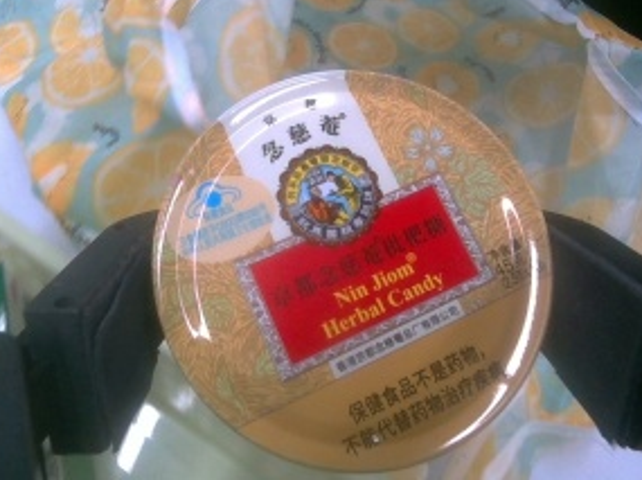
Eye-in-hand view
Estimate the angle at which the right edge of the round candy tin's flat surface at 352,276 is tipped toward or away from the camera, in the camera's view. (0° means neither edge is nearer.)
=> away by 8°
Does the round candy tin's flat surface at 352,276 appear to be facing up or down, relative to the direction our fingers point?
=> up
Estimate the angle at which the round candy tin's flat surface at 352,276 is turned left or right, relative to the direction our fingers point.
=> right by 2°
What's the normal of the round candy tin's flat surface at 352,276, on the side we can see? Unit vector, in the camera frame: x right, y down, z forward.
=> [0.08, -0.13, -0.99]
